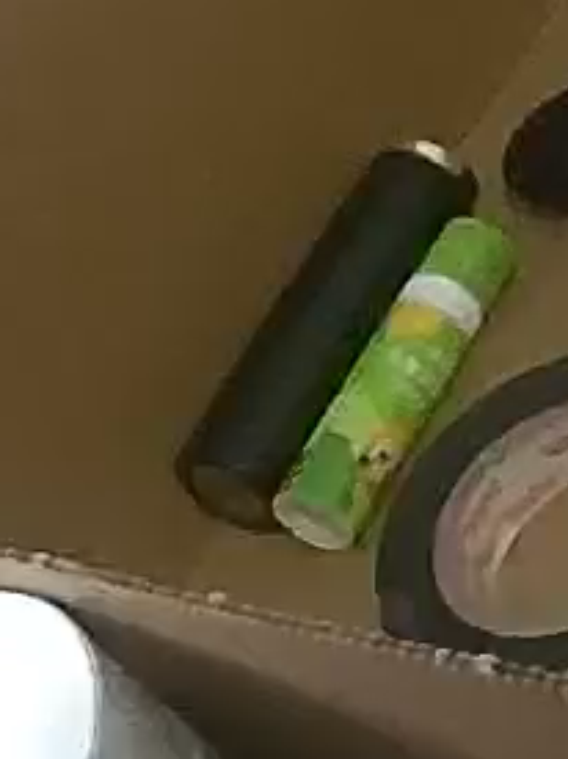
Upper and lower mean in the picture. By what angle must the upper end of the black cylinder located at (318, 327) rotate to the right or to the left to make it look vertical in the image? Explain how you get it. Ends: upper (432, 145); lower (209, 512)
Result: turn it 31° to the left
